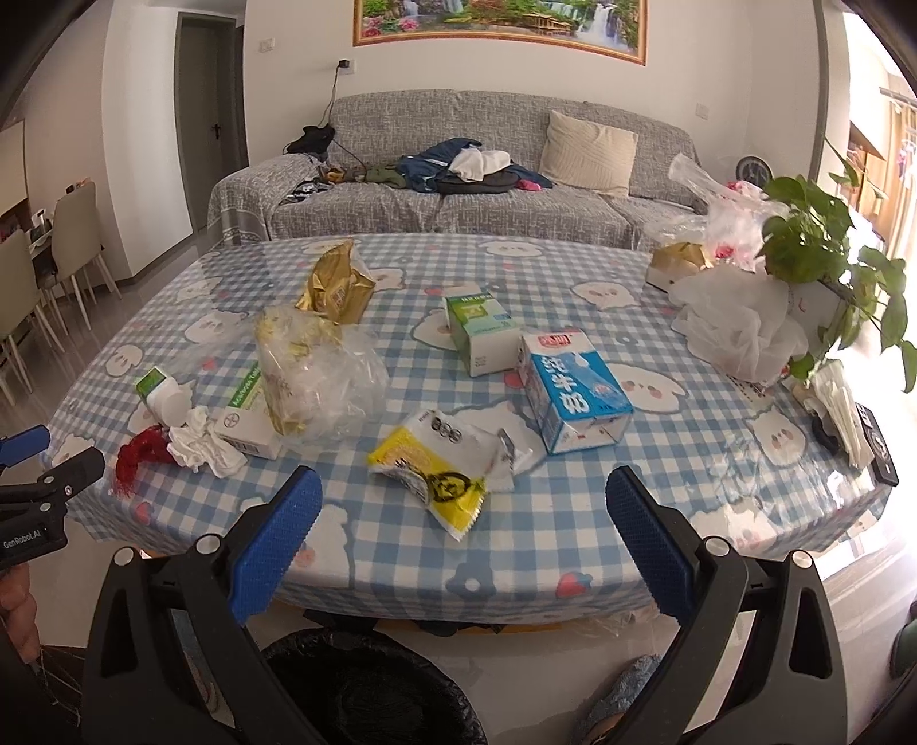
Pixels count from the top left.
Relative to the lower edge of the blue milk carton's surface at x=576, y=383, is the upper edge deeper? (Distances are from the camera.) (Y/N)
Y
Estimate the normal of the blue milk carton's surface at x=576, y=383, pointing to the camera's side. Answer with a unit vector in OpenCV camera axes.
x=0.02, y=-0.77, z=-0.63
